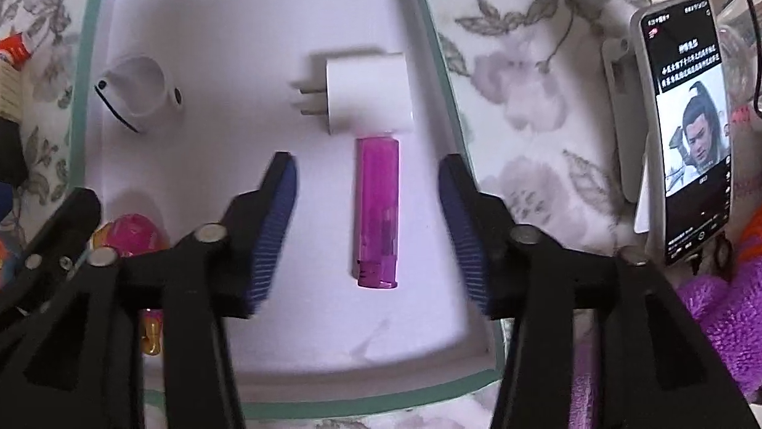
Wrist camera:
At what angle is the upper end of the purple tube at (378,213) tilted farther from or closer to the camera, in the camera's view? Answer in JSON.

{"direction": "farther", "degrees": 3}

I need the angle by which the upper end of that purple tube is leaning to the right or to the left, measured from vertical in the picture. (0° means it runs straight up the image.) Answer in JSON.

{"direction": "right", "degrees": 1}

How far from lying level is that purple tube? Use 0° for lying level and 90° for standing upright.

3 degrees

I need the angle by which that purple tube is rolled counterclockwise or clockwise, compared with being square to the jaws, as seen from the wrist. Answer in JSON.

{"direction": "CW", "degrees": 2}

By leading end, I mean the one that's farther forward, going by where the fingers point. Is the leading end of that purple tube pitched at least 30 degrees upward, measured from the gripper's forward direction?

yes

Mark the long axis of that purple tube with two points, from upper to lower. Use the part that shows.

(380,137) and (377,288)

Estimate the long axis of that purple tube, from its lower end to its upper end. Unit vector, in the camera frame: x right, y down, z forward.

[0.01, -1.00, 0.05]

